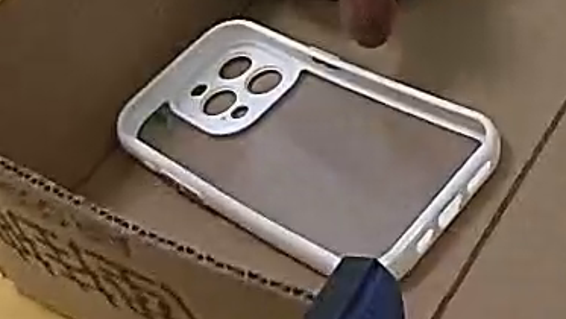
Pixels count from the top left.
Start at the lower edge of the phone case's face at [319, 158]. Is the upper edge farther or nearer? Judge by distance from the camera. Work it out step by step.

Normal (right, down, forward): [-0.33, -0.67, -0.66]
Result: farther

